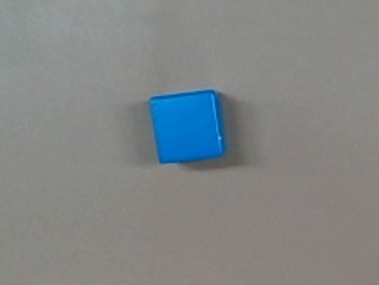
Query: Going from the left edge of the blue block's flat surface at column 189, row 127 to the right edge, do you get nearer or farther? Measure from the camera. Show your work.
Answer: Normal (right, down, forward): [-0.17, 0.09, -0.98]
Result: Nearer
